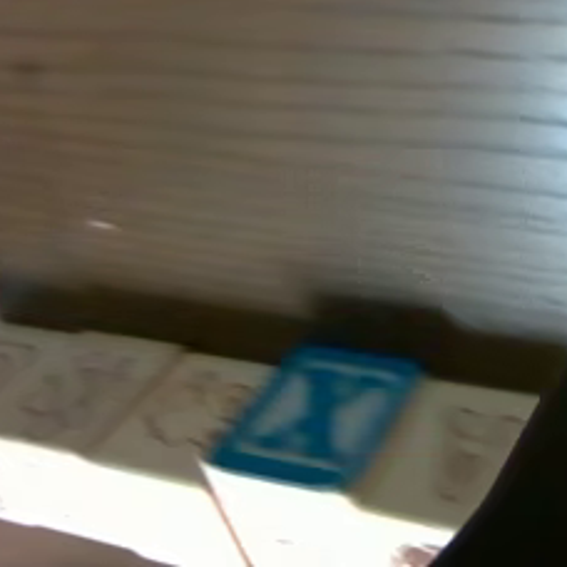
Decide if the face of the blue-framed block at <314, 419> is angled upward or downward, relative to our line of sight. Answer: Up
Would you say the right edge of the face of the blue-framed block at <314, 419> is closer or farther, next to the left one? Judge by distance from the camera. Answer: Closer
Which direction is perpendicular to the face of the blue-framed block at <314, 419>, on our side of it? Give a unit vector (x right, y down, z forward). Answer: x=-0.29, y=-0.73, z=-0.62
